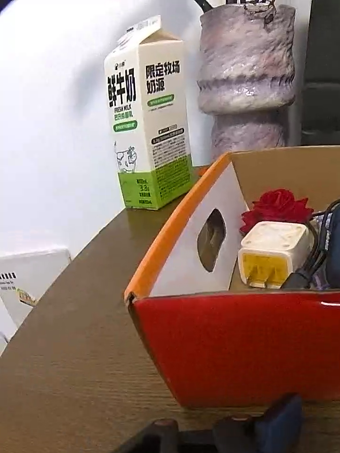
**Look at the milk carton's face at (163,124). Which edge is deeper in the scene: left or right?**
the right edge

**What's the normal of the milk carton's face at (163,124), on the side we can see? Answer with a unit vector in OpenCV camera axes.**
x=0.68, y=0.12, z=-0.72

